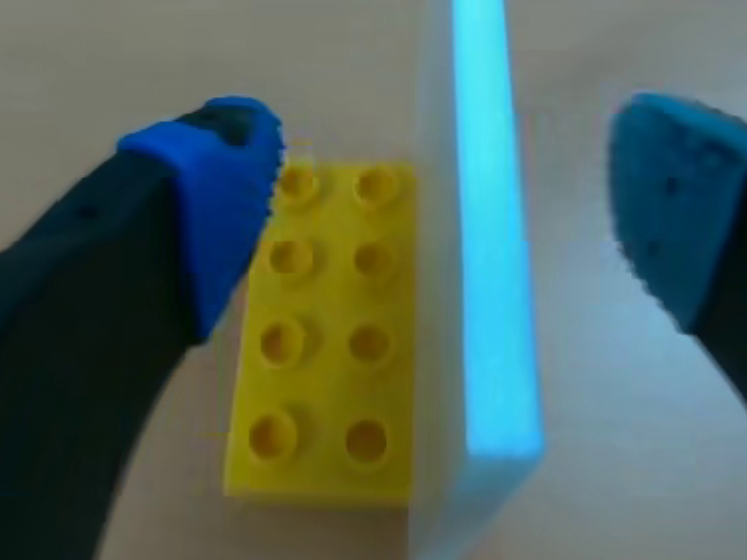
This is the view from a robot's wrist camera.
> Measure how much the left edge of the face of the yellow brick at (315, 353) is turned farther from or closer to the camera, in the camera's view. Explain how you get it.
Normal (right, down, forward): [-0.02, -0.32, -0.95]
Result: farther from the camera by 5°
